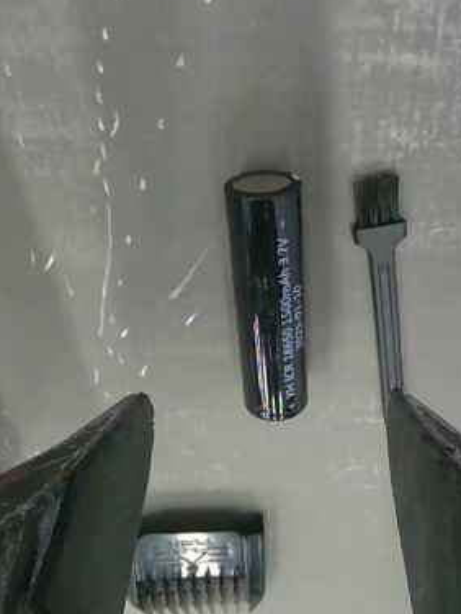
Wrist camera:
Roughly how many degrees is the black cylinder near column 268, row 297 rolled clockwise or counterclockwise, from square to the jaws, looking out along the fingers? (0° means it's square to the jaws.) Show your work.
Ends: upper column 260, row 173; lower column 275, row 420
Axis, lower to upper (right, down, forward): [-0.08, -0.86, -0.50]
Fingers: [0.05, -0.75, 0.65]
Result: counterclockwise by 3 degrees
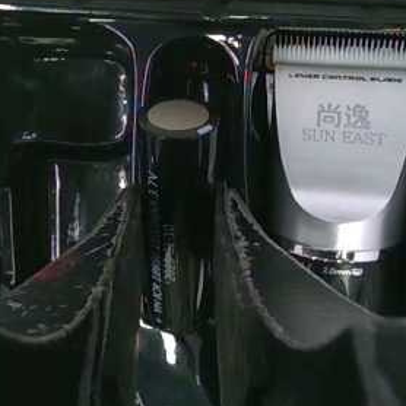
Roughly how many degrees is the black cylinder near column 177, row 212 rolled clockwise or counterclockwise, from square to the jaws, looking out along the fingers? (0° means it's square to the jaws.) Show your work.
Ends: upper column 177, row 99; lower column 178, row 332
Axis, lower to upper (right, down, forward): [0.02, -0.83, -0.55]
Fingers: [-0.01, -0.85, 0.53]
Result: 0 degrees
